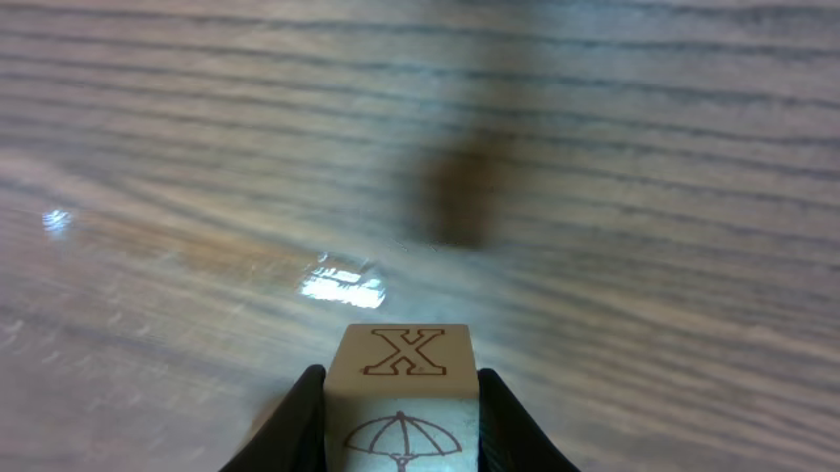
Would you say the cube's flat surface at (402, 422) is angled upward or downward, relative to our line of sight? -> Downward
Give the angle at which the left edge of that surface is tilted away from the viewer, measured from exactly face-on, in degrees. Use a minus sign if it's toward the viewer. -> 0
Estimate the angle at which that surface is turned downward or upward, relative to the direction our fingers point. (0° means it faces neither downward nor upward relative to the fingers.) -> Upward by 19°
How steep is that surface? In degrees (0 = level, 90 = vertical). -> 21°
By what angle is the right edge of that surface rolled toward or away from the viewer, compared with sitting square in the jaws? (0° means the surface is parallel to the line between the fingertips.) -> Away from the viewer by 2°
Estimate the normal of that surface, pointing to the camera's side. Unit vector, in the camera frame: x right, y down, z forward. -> x=0.04, y=0.09, z=-0.99
